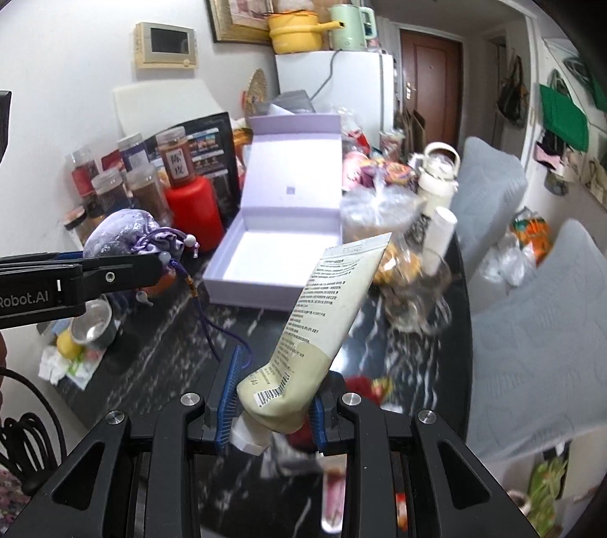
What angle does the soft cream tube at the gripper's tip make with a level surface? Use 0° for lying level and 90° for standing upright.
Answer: 20 degrees
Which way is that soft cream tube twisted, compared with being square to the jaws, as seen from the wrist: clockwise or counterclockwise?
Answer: Clockwise
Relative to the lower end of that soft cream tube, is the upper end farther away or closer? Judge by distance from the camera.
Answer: Farther away
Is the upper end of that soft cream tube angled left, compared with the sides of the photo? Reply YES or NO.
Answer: NO
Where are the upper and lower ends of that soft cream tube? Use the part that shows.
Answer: x=368, y=222 and x=241, y=449
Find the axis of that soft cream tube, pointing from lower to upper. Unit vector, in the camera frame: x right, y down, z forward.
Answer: [0.47, -0.82, 0.34]
